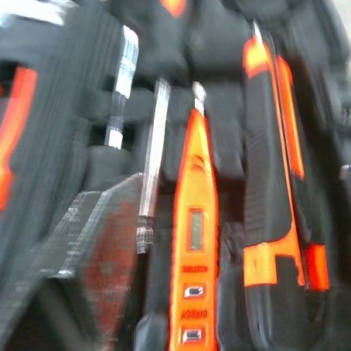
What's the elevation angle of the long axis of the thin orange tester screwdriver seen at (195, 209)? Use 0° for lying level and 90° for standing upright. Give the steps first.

Ends: lower (192, 350); upper (198, 83)
Axis, upper to lower (right, down, forward): x=-0.05, y=0.88, z=-0.47
Up: x=-0.16, y=-0.48, z=-0.86
Result: 1°

